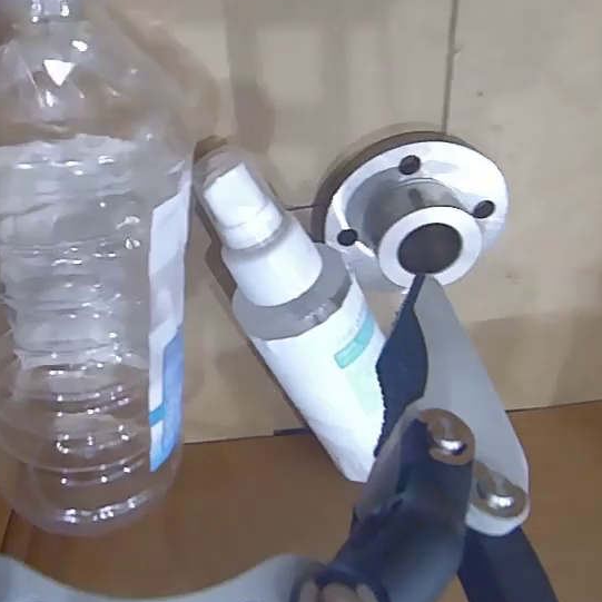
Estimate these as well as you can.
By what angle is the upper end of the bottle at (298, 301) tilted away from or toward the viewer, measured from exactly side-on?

Toward by 29°.

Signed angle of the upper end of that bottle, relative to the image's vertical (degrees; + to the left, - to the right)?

28

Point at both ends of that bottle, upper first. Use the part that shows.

(217, 149) and (388, 470)

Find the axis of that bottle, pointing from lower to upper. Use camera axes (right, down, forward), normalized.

x=-0.41, y=-0.80, z=-0.45

